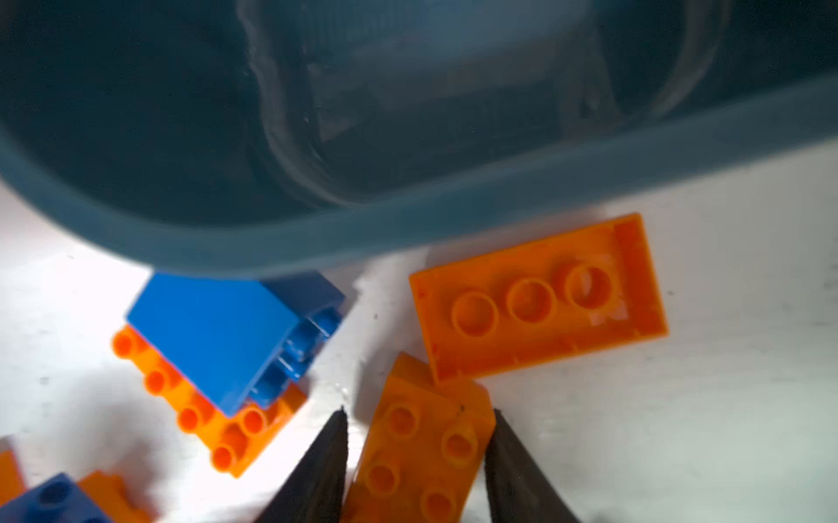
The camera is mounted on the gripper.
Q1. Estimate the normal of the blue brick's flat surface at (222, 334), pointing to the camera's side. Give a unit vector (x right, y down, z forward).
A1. x=-0.12, y=0.05, z=-0.99

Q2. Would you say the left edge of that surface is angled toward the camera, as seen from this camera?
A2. no

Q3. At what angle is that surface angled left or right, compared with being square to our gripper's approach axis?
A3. 9° left

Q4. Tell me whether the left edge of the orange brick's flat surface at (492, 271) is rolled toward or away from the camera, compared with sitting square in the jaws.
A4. away from the camera

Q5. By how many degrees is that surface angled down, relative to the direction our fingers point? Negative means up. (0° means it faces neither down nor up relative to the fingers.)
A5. -25

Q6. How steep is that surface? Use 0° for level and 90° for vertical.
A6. 2°

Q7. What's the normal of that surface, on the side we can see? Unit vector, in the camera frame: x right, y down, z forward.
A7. x=-0.13, y=0.05, z=-0.99

